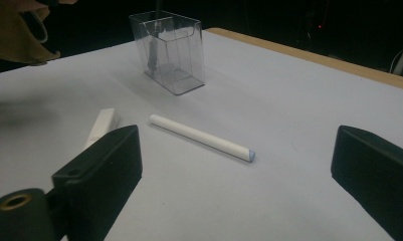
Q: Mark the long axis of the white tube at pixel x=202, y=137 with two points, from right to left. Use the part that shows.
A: x=254, y=156 and x=149, y=117
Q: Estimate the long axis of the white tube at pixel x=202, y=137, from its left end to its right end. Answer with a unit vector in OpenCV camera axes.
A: x=0.83, y=0.28, z=-0.48
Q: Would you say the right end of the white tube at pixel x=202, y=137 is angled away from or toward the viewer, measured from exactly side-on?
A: Toward the viewer.
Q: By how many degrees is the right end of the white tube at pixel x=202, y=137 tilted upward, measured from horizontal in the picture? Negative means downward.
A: -20
